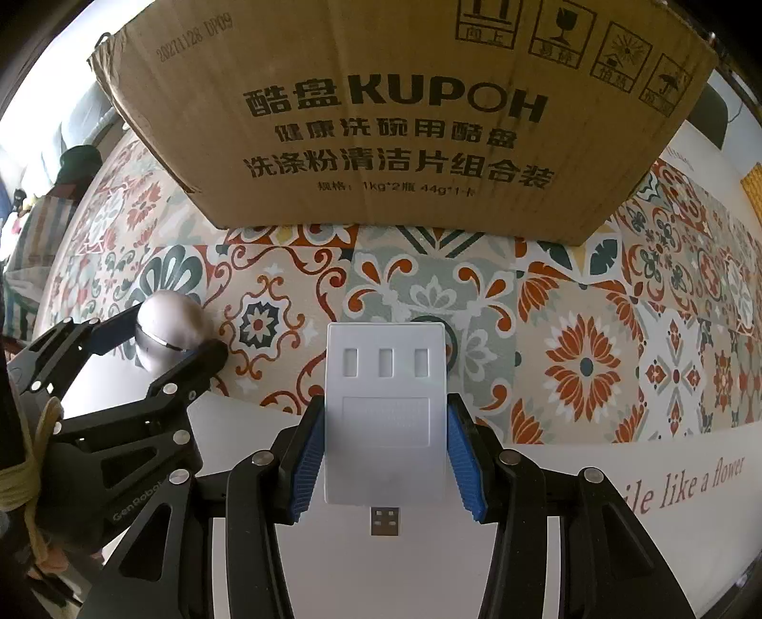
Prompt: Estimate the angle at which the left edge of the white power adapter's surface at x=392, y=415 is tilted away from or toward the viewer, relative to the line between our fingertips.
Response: Away by 1°.

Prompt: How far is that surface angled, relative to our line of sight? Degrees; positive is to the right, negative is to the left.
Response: 0

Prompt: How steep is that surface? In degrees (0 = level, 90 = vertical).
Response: 3°.

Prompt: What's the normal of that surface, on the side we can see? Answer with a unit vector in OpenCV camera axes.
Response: x=-0.04, y=-0.30, z=-0.95

